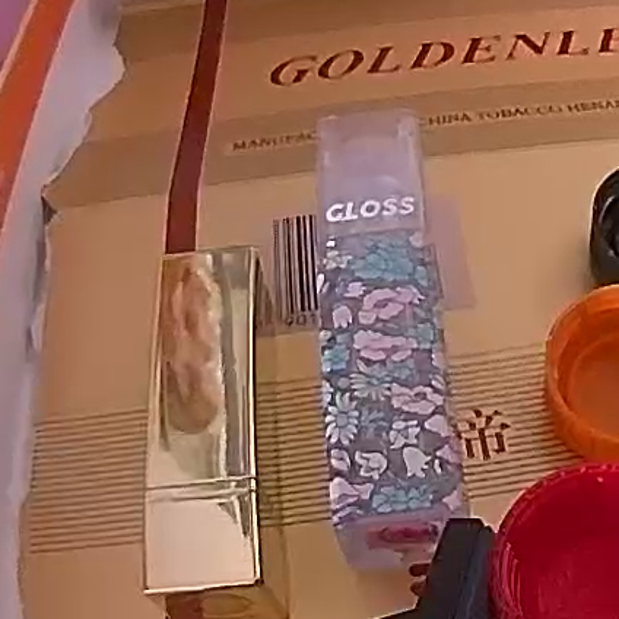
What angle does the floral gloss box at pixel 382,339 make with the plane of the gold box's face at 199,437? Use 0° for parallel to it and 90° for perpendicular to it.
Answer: 1°
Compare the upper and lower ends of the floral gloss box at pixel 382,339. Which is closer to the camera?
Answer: lower
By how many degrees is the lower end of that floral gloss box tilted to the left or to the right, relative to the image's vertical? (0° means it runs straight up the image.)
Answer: right by 5°
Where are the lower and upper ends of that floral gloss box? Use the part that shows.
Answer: 407,568 and 368,109
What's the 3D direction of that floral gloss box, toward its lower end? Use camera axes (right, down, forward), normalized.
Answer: x=0.02, y=0.83, z=-0.56
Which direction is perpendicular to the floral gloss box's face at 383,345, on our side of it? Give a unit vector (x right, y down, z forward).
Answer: x=-0.15, y=-0.56, z=-0.82
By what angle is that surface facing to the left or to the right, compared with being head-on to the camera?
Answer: left by 5°
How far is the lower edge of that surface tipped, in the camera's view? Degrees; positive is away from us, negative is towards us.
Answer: -32
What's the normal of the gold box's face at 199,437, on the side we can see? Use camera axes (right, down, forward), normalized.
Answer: x=-0.14, y=-0.58, z=-0.81
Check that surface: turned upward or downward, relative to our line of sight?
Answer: up
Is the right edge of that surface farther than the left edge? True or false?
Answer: false
